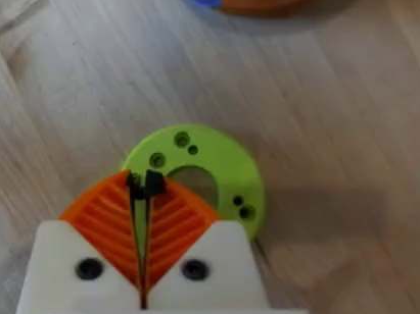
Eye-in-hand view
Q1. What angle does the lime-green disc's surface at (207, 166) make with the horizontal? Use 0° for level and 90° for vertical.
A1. 1 deg

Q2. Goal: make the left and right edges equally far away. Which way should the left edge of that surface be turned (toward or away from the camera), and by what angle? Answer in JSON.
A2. {"turn": "away", "degrees": 8}

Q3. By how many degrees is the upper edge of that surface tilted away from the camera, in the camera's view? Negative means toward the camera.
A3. 7

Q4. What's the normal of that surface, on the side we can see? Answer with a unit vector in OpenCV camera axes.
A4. x=0.14, y=-0.14, z=-0.98

